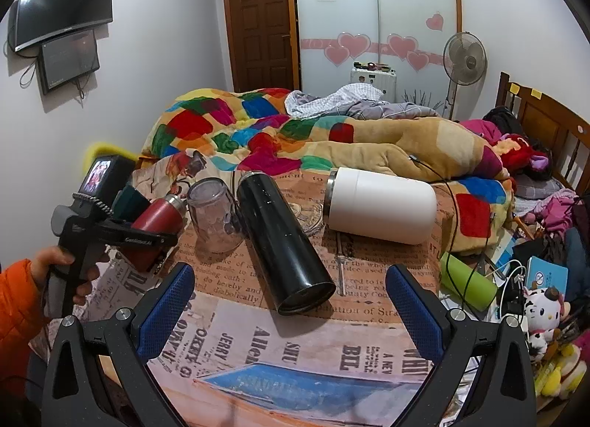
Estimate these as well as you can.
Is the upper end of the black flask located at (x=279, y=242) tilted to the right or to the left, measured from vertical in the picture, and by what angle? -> 26° to the left.
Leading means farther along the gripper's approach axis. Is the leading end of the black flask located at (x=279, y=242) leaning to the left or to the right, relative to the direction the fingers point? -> To the left.
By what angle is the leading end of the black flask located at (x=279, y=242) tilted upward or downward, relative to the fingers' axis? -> 25° upward.
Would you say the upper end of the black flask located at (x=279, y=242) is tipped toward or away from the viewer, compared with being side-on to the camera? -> Away from the viewer.
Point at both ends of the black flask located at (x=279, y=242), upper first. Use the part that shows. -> (x=248, y=173) and (x=312, y=309)
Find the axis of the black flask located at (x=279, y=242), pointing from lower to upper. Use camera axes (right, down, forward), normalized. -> x=-0.39, y=-0.64, z=0.67
